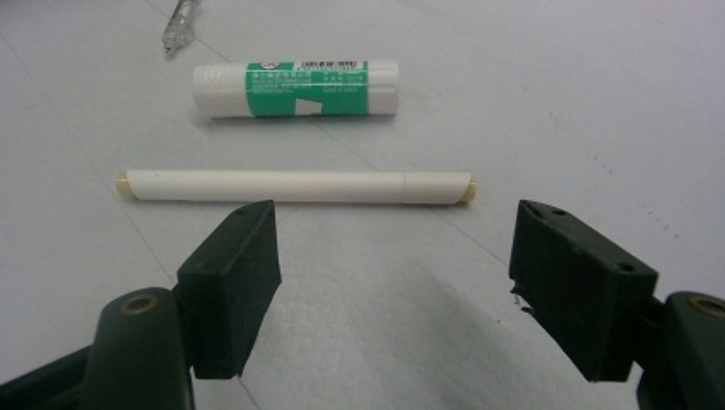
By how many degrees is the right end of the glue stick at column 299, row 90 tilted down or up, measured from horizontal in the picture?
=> up by 1 degree
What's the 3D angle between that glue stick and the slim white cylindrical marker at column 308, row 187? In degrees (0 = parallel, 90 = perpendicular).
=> 1 degree
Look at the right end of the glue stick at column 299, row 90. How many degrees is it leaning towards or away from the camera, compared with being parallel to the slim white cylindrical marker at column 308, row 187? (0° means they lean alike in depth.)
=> away by 1 degree
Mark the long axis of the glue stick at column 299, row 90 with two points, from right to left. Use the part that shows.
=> column 397, row 88 and column 193, row 92
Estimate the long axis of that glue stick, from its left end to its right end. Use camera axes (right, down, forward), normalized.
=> x=1.00, y=-0.01, z=-0.04
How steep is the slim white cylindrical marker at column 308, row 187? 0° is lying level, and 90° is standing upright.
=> 0 degrees
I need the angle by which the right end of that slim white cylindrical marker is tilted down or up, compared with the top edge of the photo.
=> down by 1 degree
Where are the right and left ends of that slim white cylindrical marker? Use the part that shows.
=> column 476, row 189 and column 117, row 185
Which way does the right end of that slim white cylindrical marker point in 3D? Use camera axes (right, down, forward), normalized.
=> x=1.00, y=0.01, z=-0.04
